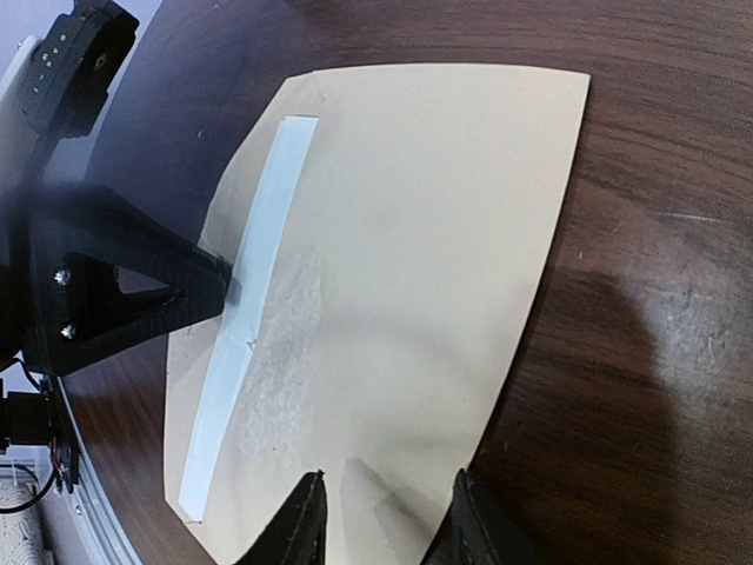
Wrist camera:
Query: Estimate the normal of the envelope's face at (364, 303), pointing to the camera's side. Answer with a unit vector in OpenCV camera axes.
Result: [-0.57, -0.16, -0.81]
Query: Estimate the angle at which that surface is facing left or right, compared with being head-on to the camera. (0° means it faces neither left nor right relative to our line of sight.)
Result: left by 37 deg
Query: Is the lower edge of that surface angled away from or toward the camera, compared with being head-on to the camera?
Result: toward the camera
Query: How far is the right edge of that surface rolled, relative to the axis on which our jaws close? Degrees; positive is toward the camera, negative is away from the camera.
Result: 33
